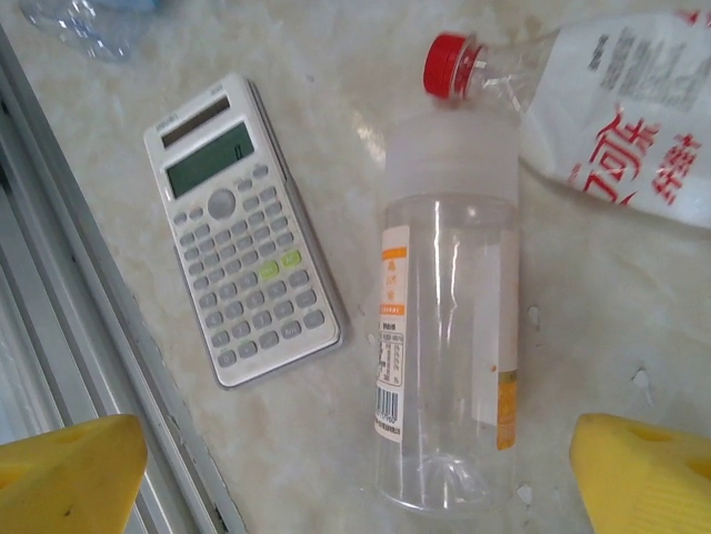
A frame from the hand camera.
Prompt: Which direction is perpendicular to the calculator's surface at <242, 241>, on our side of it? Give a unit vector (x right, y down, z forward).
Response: x=-0.32, y=-0.11, z=-0.94

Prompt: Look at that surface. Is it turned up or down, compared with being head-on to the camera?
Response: Up

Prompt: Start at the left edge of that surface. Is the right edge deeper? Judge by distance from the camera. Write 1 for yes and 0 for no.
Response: 0

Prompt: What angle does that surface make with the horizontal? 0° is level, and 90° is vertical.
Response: 1°

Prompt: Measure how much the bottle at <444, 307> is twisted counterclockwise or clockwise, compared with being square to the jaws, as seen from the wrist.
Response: 3° clockwise

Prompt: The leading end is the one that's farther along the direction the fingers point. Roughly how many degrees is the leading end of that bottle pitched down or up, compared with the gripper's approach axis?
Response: 55° up

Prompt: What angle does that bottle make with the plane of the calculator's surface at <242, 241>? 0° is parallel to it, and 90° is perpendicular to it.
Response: 3°

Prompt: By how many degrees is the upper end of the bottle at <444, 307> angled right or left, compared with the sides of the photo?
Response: 0°

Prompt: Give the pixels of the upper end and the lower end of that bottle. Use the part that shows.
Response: <444, 110> and <443, 516>

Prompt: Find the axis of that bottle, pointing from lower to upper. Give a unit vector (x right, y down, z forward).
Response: x=0.03, y=-0.99, z=0.16

